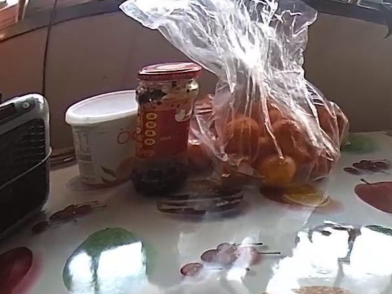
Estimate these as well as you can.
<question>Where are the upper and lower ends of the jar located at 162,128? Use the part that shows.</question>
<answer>171,62 and 158,194</answer>
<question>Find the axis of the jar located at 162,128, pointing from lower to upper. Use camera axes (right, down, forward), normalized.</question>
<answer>x=0.04, y=-0.94, z=-0.35</answer>
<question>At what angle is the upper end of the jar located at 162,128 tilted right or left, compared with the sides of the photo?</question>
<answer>6° right</answer>
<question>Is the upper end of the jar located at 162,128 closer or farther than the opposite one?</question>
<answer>closer</answer>
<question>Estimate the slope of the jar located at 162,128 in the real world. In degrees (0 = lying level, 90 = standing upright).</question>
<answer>88°</answer>
